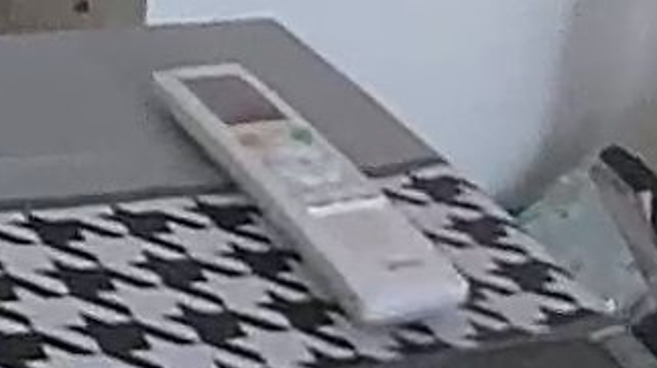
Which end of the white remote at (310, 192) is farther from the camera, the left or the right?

The left end

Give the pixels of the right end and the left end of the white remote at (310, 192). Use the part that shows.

(445, 333) and (166, 56)

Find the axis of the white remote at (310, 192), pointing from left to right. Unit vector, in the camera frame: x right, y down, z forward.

x=0.54, y=0.46, z=-0.71

